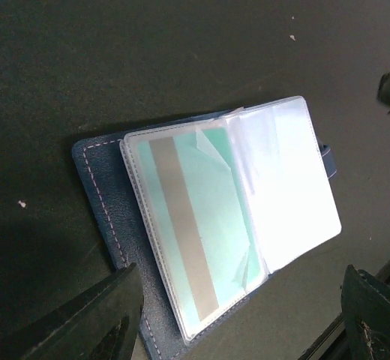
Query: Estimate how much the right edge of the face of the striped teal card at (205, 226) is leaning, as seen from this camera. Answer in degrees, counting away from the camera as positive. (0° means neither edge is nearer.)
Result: 37
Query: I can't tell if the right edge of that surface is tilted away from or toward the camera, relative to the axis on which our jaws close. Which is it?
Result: away
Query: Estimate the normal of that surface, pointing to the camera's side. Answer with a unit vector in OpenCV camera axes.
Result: (0.57, -0.09, -0.81)
